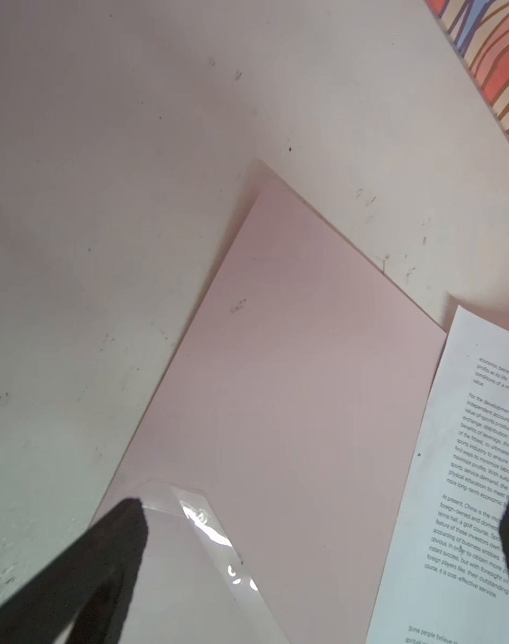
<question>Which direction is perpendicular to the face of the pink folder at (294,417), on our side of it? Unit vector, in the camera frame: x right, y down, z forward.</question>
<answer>x=0.43, y=-0.03, z=-0.90</answer>
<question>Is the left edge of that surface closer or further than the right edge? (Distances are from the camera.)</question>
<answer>closer</answer>
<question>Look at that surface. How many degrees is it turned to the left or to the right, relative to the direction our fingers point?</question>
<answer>to the right by 38 degrees</answer>
